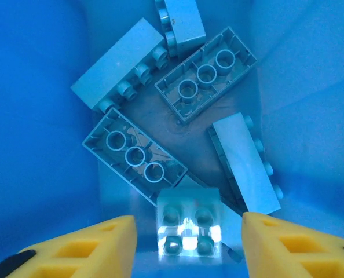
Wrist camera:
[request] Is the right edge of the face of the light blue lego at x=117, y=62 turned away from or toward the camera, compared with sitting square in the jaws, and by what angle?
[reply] away from the camera by 1 degree
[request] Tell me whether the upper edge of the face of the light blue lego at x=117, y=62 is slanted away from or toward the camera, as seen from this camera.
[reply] away from the camera
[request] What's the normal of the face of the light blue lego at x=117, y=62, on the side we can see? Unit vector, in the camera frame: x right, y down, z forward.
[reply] x=-0.06, y=-0.07, z=-1.00
